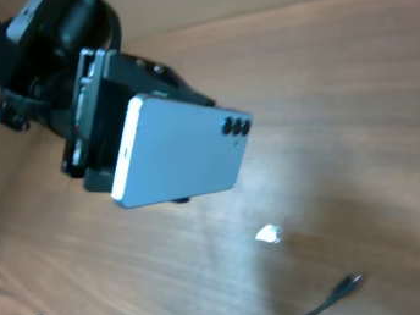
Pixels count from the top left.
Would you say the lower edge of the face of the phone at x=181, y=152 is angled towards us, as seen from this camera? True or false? False
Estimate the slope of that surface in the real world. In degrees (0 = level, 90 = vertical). 80°
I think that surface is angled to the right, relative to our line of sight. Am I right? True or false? True
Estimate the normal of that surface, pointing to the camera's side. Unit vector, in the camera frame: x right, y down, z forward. x=0.78, y=0.22, z=-0.59
